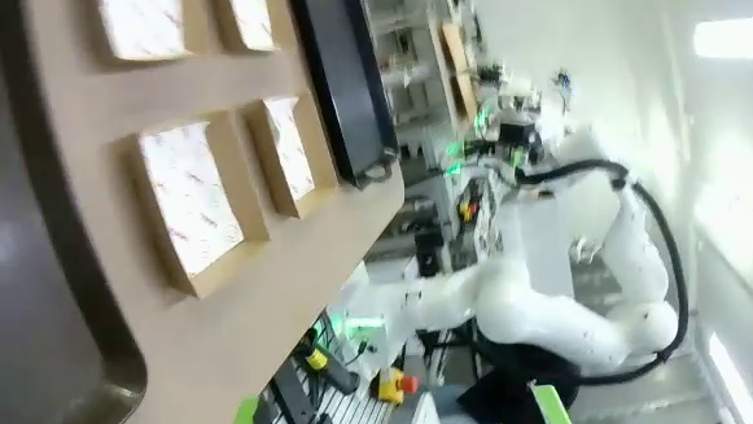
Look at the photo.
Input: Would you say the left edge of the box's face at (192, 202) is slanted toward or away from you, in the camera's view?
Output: Toward.
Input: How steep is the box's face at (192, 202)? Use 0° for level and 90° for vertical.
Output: 1°.
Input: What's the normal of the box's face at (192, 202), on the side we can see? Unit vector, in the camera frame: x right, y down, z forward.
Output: (0.92, -0.17, -0.34)
